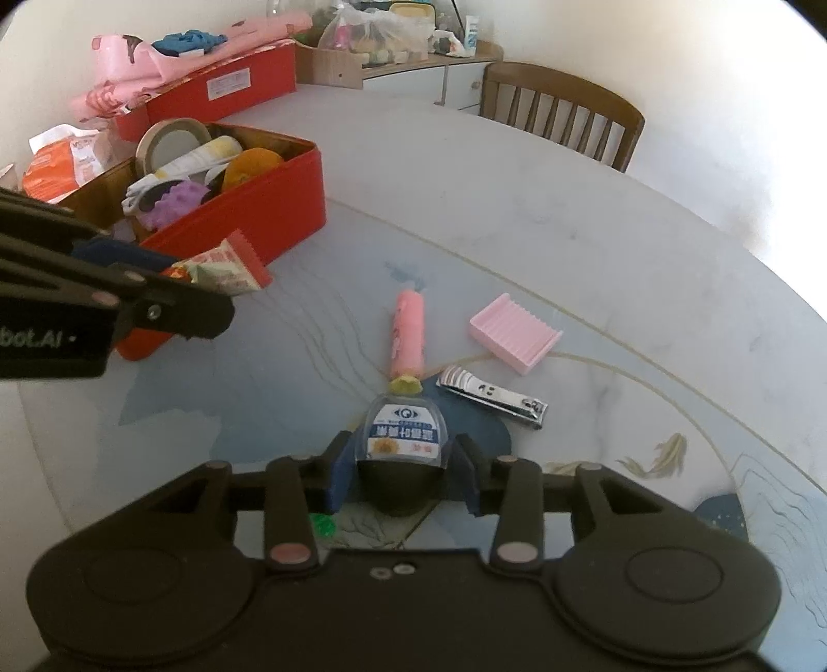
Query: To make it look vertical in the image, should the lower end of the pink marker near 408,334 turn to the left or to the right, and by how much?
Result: Turn it right by 2°.
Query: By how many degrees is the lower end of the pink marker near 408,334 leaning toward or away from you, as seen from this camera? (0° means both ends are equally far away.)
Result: Toward by 40°.
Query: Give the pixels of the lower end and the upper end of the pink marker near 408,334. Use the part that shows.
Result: 406,380 and 409,289
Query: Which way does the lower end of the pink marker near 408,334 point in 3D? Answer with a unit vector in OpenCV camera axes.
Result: [-0.02, 0.77, -0.63]
